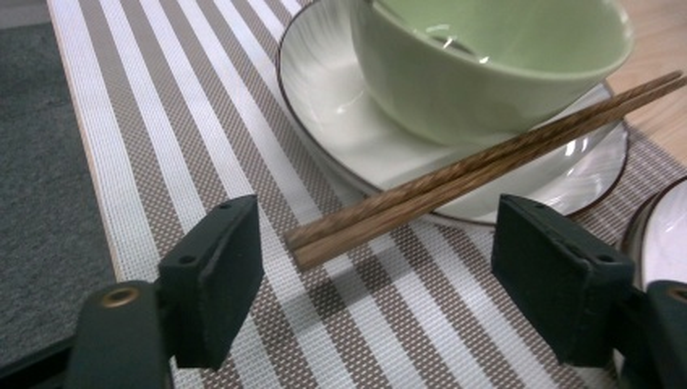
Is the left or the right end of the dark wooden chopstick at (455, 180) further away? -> the right end
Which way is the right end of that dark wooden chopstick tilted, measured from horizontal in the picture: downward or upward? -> upward
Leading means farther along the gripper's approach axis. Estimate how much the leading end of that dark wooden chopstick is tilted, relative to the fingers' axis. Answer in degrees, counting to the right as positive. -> 61
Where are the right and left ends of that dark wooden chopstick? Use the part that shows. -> (684, 77) and (291, 254)
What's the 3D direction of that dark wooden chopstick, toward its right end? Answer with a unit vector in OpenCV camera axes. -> (0.86, -0.35, 0.38)
